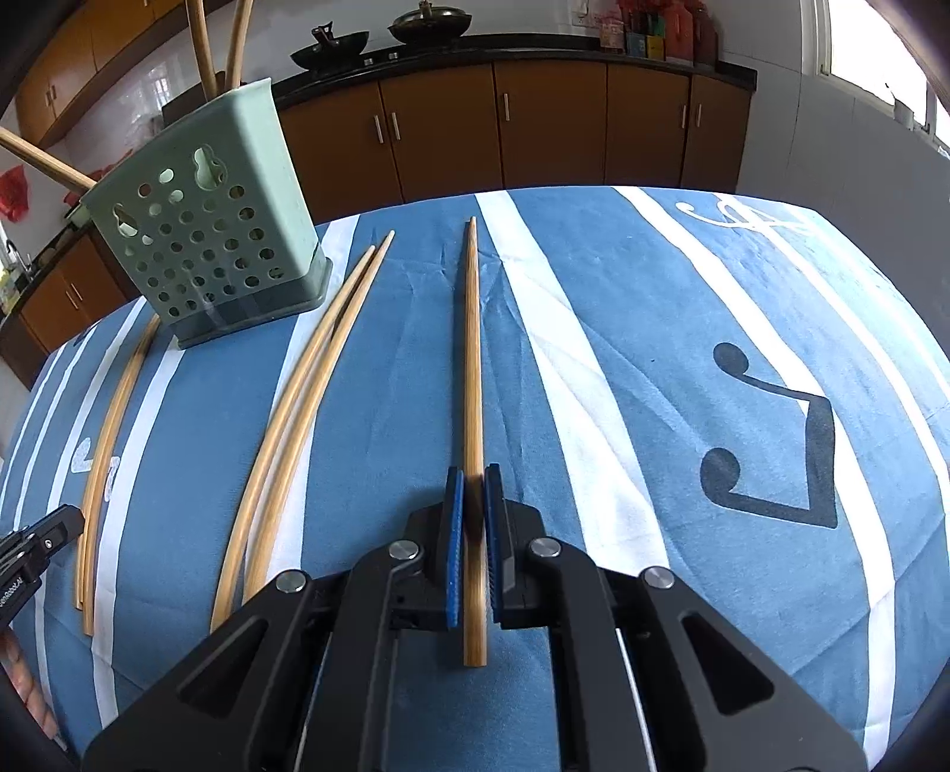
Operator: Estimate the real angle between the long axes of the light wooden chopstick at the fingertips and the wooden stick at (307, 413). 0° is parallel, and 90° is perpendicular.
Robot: 7 degrees
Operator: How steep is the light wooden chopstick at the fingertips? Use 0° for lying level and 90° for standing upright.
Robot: 1 degree
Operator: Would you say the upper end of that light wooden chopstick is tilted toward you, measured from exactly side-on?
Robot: No
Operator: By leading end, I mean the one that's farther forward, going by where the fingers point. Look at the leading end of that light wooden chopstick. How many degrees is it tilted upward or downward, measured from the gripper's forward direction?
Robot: 35 degrees upward
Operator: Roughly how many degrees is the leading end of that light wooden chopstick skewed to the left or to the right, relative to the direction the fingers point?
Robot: 1 degree to the left
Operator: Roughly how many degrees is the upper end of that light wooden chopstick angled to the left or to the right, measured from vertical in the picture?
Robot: 0 degrees
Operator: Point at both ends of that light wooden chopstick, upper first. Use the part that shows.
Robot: (471, 217) and (475, 666)
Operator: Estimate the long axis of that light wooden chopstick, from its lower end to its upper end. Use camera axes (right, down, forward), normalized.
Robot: (-0.01, -0.77, 0.64)
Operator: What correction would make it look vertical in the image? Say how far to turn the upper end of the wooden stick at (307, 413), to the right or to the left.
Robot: Turn it 21 degrees to the left
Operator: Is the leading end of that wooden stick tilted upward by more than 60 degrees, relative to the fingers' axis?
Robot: No
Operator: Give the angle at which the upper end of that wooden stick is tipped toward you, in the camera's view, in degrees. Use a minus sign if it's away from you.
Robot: -35
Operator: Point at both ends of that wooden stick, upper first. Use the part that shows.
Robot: (394, 231) and (249, 603)
